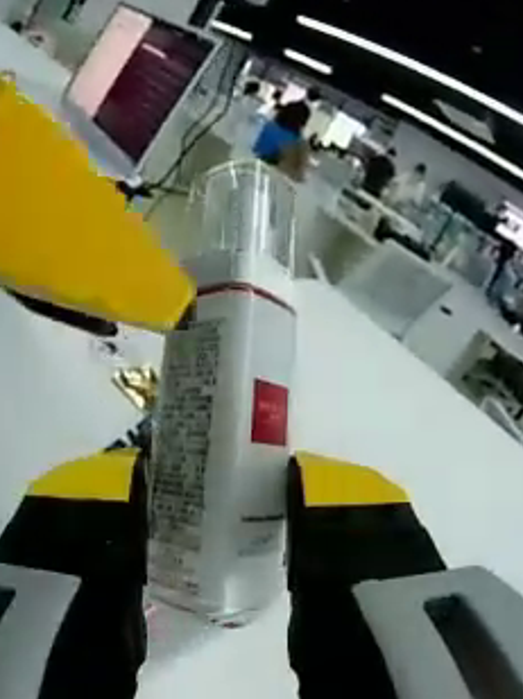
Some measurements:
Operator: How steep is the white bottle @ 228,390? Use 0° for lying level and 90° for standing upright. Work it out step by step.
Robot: Ends: upper 253,153; lower 199,623
Axis, lower to upper (right, down, forward): x=0.08, y=-0.96, z=0.28
Up: x=0.51, y=-0.75, z=-0.42
Result: 40°.
